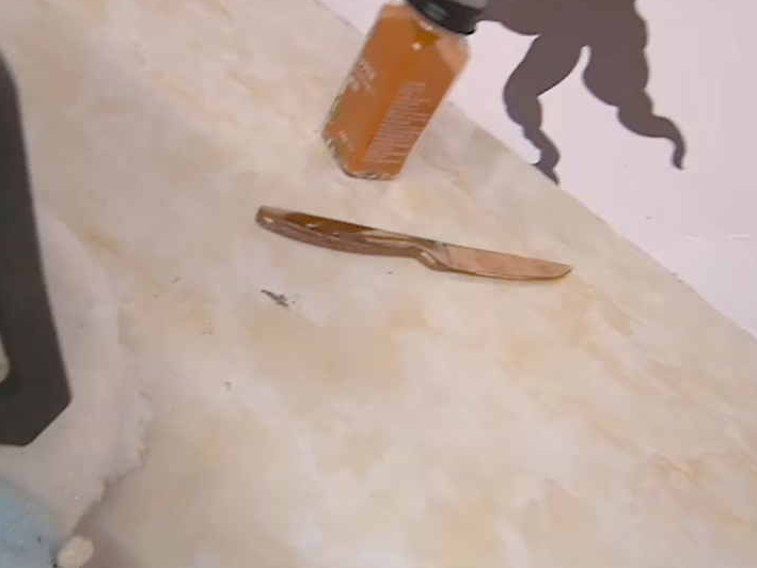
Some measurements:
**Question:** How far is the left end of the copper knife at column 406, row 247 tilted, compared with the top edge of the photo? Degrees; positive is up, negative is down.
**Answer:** 11

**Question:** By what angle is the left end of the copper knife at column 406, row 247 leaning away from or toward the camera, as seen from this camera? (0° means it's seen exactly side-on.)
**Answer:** 36 degrees toward

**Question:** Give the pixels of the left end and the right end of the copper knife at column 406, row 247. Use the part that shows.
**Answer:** column 256, row 218 and column 569, row 279

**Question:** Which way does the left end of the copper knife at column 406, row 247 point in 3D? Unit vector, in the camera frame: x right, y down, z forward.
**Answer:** x=-0.83, y=-0.13, z=-0.54

